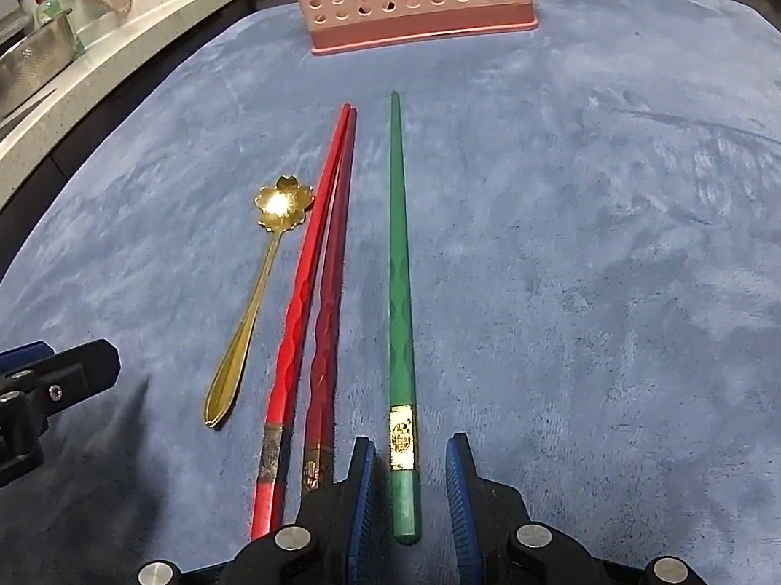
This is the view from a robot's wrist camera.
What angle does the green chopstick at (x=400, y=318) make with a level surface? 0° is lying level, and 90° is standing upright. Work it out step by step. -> Ends: lower (x=407, y=545); upper (x=395, y=92)
Axis, upper to lower (right, down, forward): (0.01, 0.77, -0.64)
Up: (-0.23, -0.60, -0.77)
Result: 1 degree
